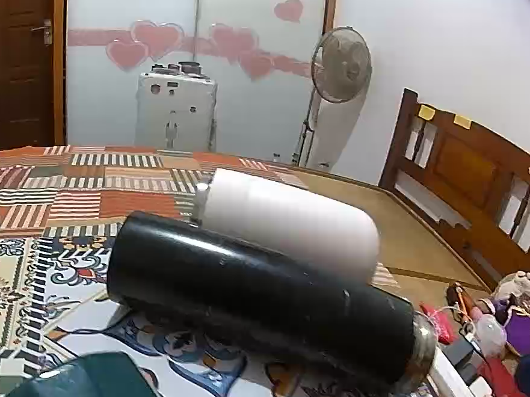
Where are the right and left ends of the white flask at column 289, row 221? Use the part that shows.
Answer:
column 379, row 259 and column 196, row 191
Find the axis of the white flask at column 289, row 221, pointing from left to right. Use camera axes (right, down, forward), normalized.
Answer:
[0.96, 0.29, 0.02]
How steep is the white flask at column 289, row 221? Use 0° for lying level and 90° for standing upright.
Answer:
4°
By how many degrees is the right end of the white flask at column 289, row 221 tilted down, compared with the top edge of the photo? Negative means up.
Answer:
20
